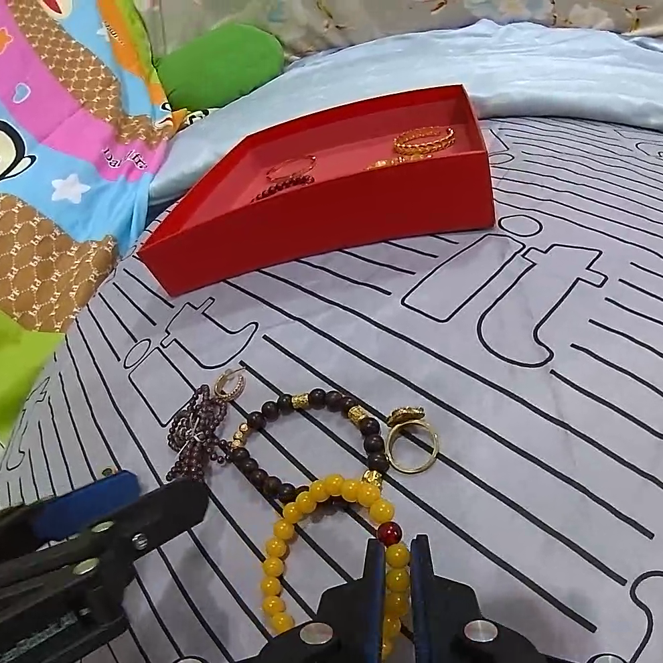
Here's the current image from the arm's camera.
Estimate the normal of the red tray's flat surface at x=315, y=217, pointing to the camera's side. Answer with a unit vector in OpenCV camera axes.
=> [-0.15, 0.74, -0.66]
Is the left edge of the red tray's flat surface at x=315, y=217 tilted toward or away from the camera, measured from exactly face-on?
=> away
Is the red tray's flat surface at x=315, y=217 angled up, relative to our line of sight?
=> no
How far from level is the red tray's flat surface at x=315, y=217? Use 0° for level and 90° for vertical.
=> 88°
